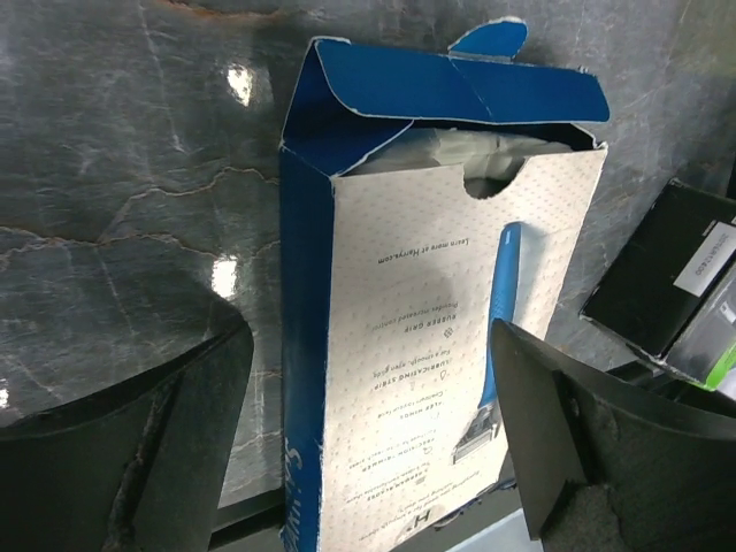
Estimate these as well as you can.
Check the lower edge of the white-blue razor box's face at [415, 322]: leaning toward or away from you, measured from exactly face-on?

Away.

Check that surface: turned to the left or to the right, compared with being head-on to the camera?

Right.

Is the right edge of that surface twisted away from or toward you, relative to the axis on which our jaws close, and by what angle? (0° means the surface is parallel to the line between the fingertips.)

Away by 32°.

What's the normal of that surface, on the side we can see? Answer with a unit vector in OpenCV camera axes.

(0.53, 0.44, -0.73)

